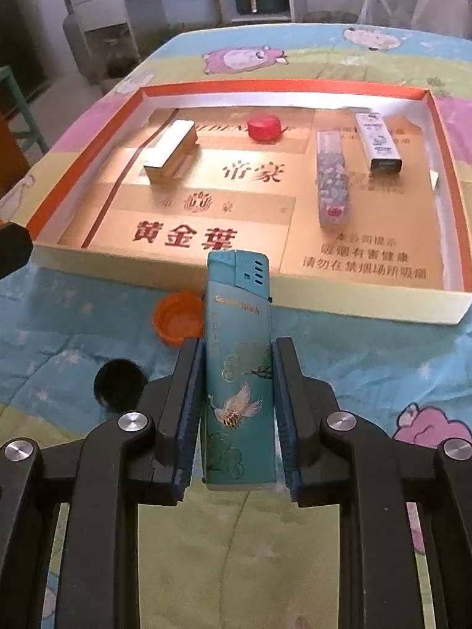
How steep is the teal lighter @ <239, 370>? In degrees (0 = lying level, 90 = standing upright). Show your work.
Ends: upper <236, 250>; lower <242, 488>
Axis, lower to upper (right, down, forward): x=-0.02, y=-0.93, z=0.38
Up: x=-0.15, y=-0.51, z=-0.85
Result: 9°
